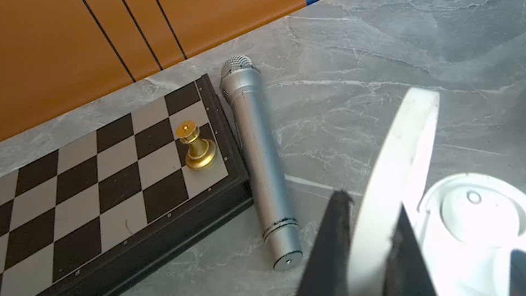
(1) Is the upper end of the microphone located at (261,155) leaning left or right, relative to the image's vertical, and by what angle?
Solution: Left by 14 degrees.
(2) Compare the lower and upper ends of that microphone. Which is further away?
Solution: Upper.
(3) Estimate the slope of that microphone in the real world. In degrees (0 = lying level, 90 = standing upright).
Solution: 4 degrees.
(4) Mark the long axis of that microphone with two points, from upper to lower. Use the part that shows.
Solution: (237,55) and (288,269)
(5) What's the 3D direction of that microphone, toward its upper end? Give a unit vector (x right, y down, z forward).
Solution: (-0.25, -0.78, 0.58)
